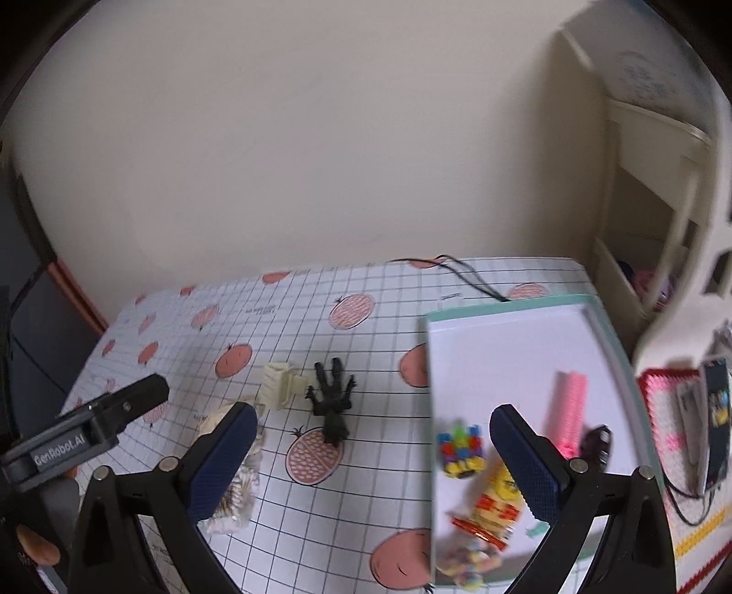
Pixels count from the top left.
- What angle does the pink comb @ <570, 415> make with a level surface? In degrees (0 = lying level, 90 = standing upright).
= 1 degree.
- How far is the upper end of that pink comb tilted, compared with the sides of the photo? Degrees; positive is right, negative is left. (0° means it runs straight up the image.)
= 10
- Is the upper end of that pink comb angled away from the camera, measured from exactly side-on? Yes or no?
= Yes.
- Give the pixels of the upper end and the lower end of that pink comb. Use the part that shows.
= <576, 371> and <561, 458>
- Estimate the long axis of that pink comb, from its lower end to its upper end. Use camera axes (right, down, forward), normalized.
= x=0.51, y=-0.64, z=0.57
